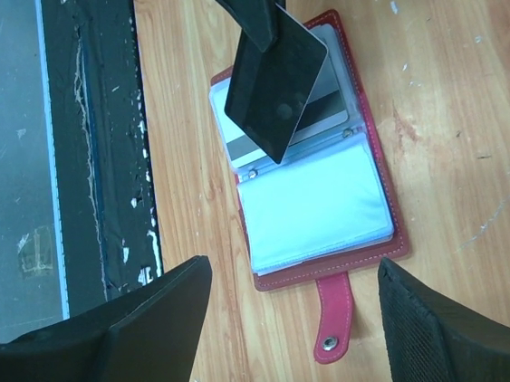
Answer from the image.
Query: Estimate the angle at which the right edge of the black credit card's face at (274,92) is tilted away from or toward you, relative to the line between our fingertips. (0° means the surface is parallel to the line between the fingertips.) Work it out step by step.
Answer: Normal (right, down, forward): (-0.63, 0.44, -0.65)
Line between the fingertips: (0.99, 0.00, -0.13)
Result: 32 degrees toward
